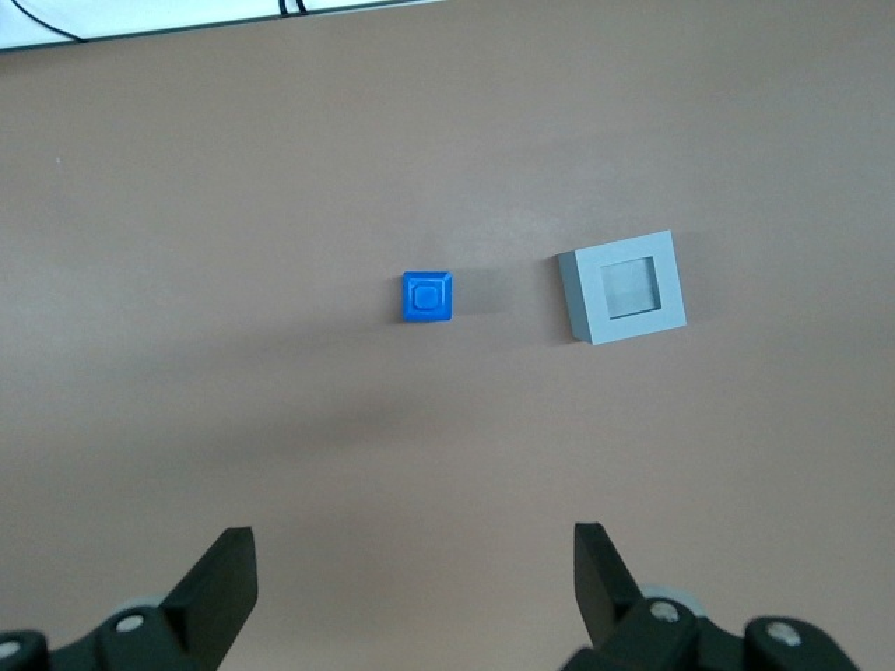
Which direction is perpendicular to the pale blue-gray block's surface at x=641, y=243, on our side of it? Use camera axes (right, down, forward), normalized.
[0.02, 0.06, -1.00]
